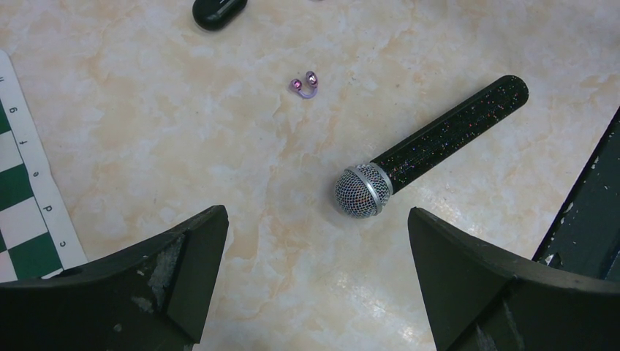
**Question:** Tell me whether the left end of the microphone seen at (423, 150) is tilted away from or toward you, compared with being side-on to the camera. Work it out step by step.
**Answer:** Ends: left (340, 208); right (522, 80)
Axis, right to left (right, down, forward): (-0.81, 0.53, -0.25)
Result: Toward

